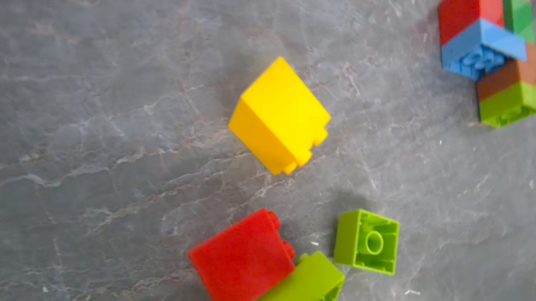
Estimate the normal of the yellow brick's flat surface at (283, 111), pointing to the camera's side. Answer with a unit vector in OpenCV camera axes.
x=0.34, y=-0.30, z=-0.89
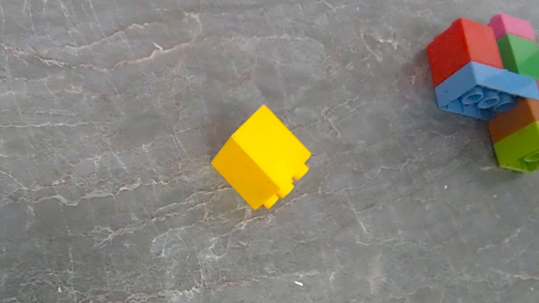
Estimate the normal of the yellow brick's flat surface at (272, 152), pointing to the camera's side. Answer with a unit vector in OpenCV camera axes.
x=0.47, y=-0.43, z=-0.77
